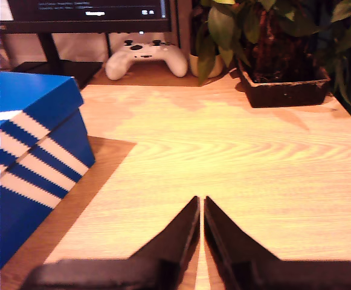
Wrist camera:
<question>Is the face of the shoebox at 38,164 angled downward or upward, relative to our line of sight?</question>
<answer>downward</answer>
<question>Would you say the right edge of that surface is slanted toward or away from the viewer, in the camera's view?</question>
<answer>away from the viewer</answer>
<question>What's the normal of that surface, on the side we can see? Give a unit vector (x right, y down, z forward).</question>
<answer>(0.94, 0.18, -0.30)</answer>
